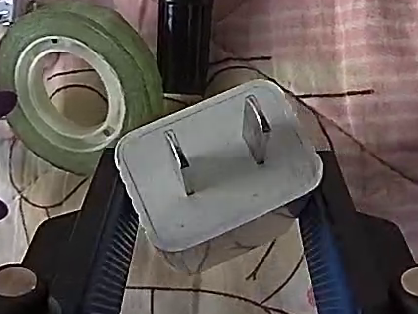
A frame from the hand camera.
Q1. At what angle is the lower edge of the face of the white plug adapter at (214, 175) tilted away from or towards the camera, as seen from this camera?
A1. 13° towards

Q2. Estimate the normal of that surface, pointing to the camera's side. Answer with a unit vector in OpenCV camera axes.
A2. (-0.07, -0.25, -0.97)

